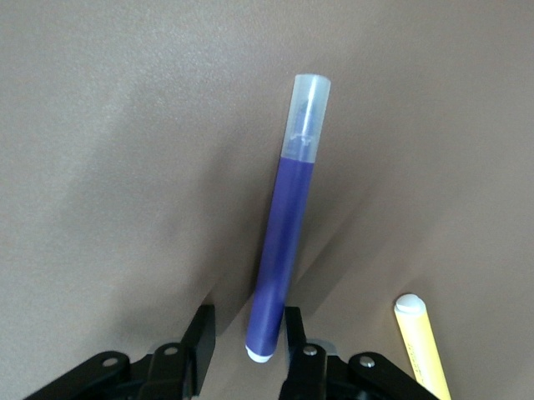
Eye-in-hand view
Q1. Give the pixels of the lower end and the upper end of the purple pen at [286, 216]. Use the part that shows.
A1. [257, 362] and [314, 74]

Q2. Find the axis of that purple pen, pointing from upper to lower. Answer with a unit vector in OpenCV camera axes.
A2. [-0.18, 0.98, 0.11]

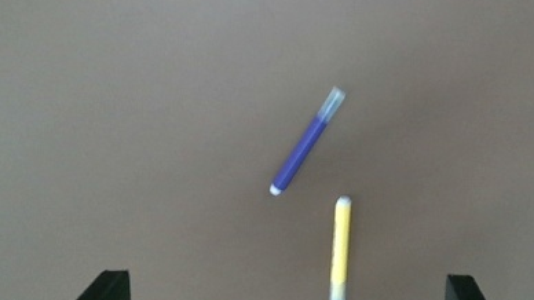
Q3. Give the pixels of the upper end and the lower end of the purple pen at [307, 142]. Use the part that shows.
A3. [341, 90] and [272, 194]

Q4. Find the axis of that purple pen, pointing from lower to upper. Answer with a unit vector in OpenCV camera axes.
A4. [0.53, -0.82, -0.22]

